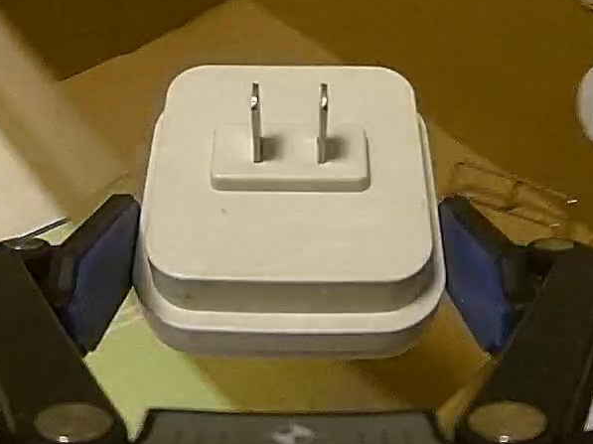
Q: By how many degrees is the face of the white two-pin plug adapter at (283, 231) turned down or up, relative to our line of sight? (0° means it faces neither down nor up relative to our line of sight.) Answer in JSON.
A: {"direction": "up", "degrees": 32}
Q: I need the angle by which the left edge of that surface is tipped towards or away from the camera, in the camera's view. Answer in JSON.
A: {"direction": "none", "degrees": 0}
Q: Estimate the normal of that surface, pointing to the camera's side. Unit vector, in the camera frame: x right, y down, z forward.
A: (0.01, -0.54, -0.84)
